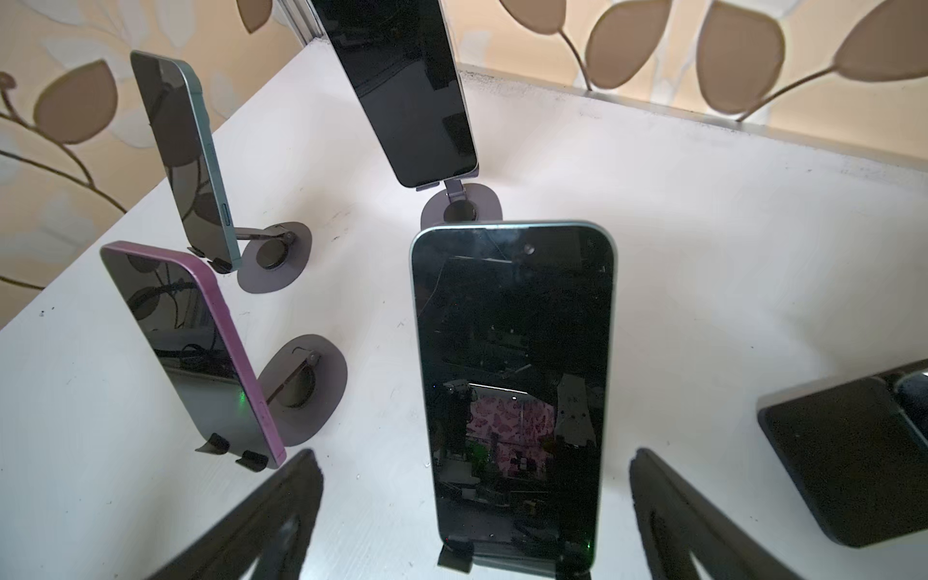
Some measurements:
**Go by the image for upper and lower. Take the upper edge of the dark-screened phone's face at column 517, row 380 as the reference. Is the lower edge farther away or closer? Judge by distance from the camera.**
Farther away.

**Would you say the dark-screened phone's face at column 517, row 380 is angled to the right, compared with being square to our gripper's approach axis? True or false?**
False.

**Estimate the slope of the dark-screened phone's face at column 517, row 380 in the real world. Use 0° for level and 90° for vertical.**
46 degrees.

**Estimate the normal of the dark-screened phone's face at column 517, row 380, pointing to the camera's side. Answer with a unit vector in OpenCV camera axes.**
[-0.24, 0.35, -0.91]

